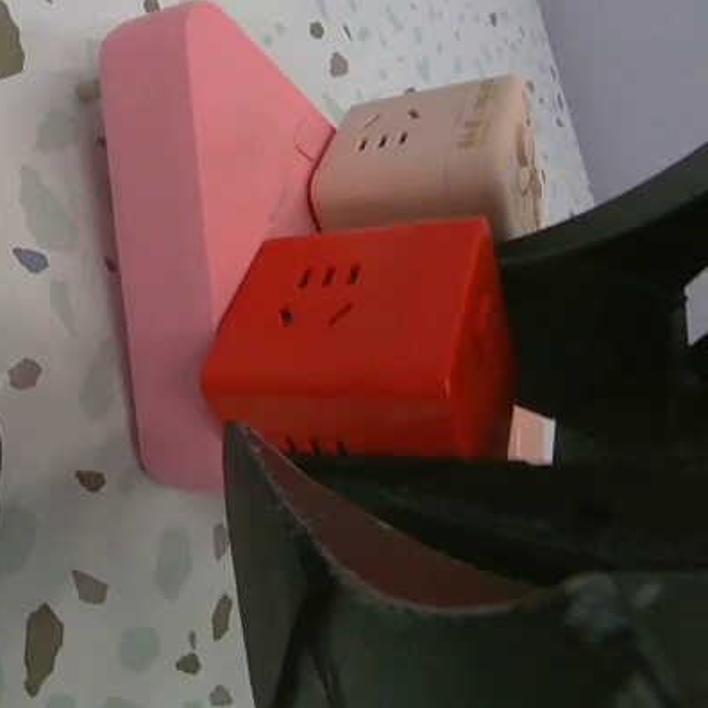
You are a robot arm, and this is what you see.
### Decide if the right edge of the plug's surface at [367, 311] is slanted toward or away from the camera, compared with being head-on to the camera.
Toward the camera

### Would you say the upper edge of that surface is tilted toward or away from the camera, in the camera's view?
Away from the camera

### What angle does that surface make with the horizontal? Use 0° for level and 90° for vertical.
78°

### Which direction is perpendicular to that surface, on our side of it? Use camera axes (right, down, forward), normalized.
x=-0.27, y=-0.67, z=-0.69

